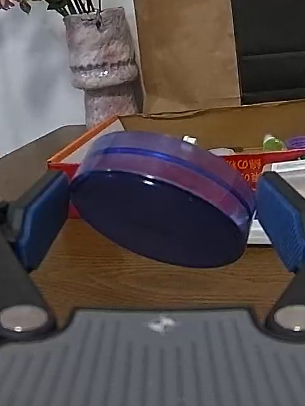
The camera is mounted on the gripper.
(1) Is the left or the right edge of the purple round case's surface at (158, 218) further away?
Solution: Left.
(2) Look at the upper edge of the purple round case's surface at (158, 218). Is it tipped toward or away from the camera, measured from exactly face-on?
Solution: Toward.
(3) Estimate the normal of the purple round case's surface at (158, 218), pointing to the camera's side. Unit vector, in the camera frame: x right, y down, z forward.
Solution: [-0.29, 0.73, -0.62]
